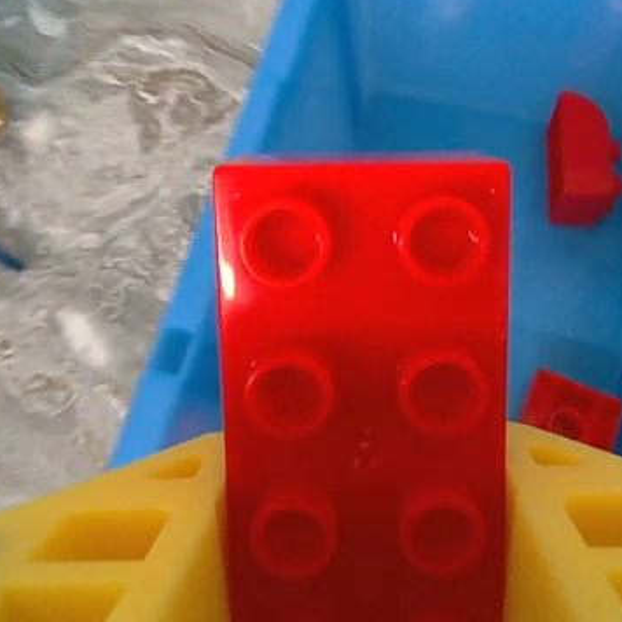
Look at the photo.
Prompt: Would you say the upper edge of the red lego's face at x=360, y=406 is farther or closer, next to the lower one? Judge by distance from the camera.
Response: Closer

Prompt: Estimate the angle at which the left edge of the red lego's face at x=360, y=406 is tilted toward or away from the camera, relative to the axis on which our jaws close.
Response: 1° toward

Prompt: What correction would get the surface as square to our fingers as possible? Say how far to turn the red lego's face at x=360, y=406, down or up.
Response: Turn it 19° down

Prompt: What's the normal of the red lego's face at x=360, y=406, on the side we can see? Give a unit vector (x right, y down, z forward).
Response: (-0.06, 0.26, -0.96)

